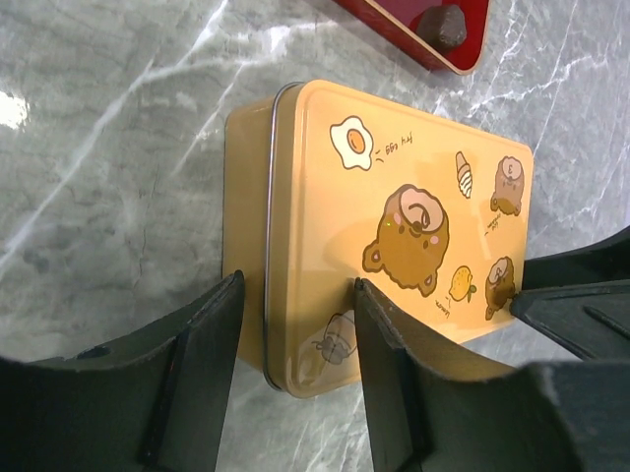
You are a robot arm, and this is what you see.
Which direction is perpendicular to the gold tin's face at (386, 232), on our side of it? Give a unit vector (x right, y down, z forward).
x=0.62, y=0.09, z=-0.78
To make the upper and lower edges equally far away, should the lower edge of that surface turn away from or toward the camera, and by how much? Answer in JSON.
{"turn": "toward", "degrees": 7}
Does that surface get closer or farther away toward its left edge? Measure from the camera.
Closer
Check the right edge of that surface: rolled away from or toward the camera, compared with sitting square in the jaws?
Away
